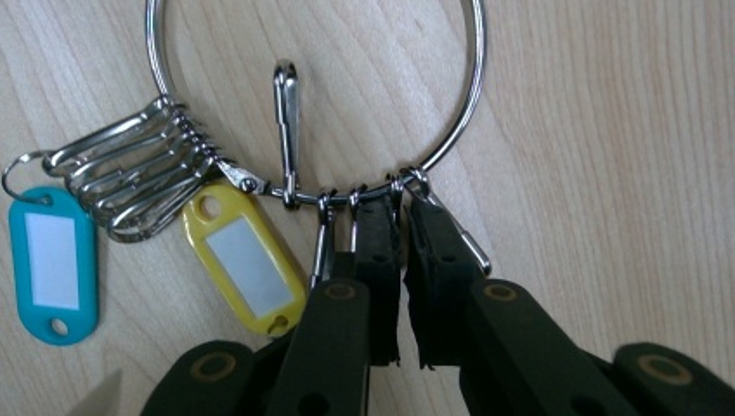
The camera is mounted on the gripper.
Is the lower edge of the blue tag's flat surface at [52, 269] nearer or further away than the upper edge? Further away
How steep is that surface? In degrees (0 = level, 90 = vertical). 1°
